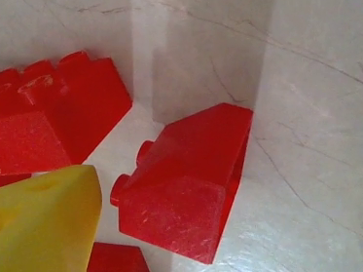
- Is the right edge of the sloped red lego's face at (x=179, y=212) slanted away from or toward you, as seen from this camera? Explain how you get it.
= Normal (right, down, forward): x=-0.37, y=0.54, z=-0.76
Result: Toward
